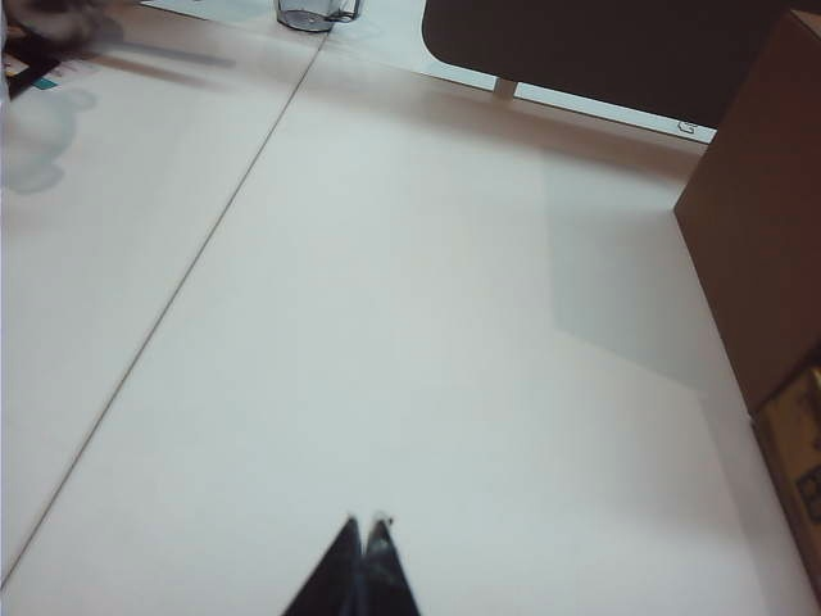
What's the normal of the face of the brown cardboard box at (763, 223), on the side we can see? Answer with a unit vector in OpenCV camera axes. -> x=-0.98, y=-0.20, z=-0.02
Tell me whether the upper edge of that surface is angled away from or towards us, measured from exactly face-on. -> Away from us.
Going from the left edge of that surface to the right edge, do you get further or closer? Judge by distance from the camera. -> Closer.
